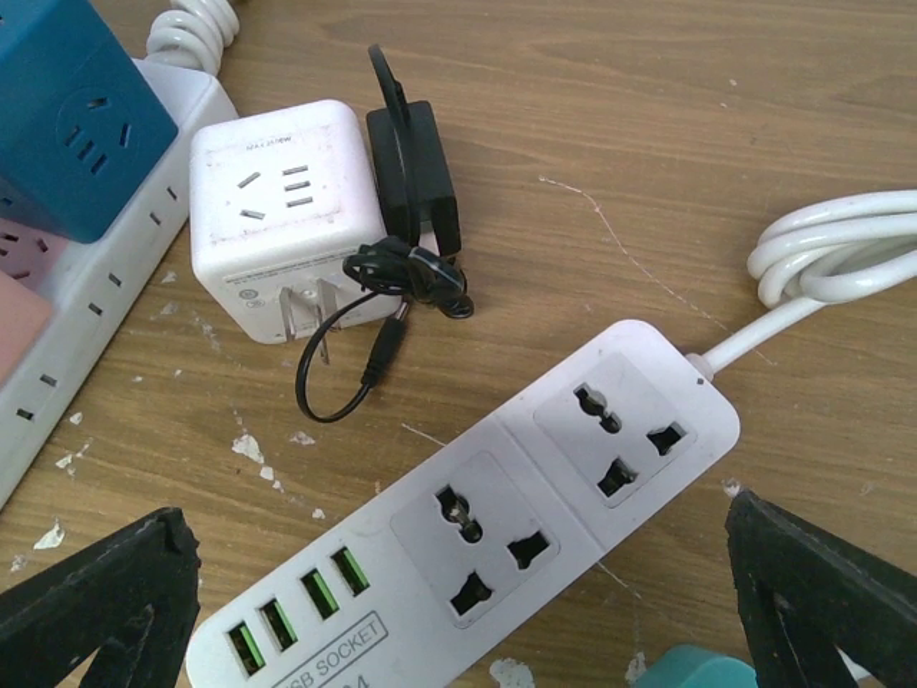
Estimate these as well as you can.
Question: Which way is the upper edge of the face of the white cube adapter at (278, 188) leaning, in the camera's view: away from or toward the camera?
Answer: away

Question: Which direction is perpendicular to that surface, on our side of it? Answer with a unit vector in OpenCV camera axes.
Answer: (-0.05, -0.41, -0.91)

